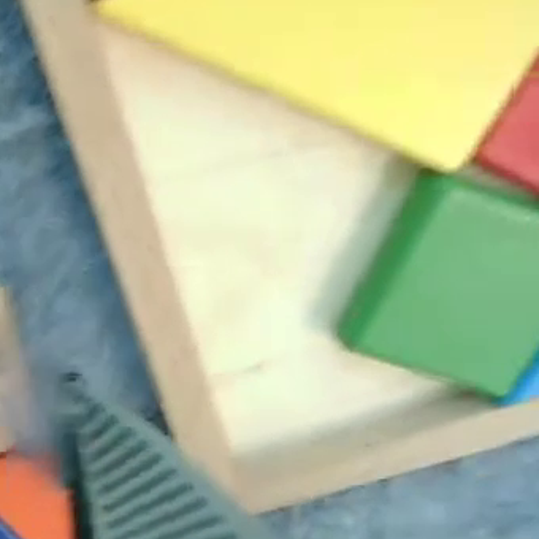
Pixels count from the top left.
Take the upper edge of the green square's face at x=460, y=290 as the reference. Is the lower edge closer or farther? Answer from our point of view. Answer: farther
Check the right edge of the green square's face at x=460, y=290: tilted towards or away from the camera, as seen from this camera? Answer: away
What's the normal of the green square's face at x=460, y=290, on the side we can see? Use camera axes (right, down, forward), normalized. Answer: (0.23, 0.38, -0.90)
